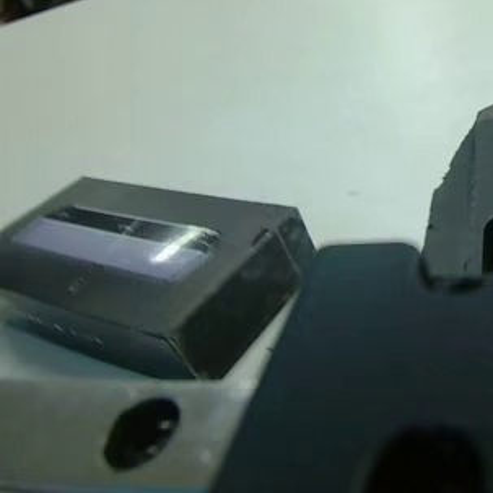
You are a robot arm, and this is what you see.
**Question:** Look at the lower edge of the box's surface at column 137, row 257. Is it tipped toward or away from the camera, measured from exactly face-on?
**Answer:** Toward.

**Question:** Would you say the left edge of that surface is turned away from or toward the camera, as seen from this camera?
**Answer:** Away.

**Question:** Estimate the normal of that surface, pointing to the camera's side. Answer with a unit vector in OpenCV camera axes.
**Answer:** [-0.41, -0.72, -0.57]

